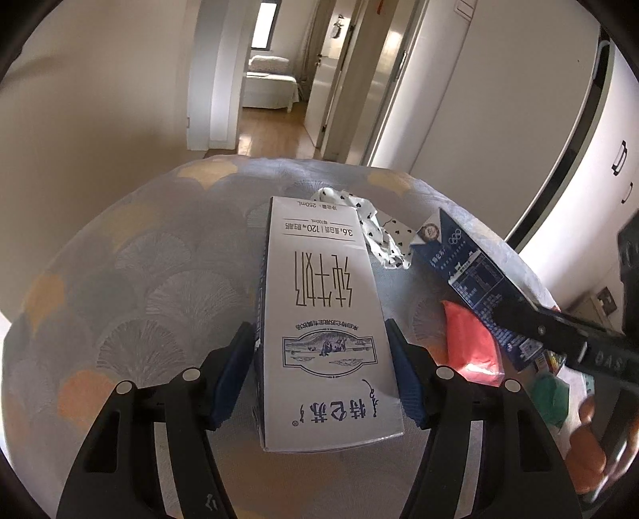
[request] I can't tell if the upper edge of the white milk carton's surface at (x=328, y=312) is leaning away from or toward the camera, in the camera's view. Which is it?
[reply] away from the camera
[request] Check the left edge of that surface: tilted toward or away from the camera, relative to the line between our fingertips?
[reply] toward the camera
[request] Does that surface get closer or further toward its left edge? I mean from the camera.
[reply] closer
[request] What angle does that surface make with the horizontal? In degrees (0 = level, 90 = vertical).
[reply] 3 degrees
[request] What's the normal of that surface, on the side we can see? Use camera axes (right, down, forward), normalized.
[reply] x=0.19, y=-0.62, z=-0.76
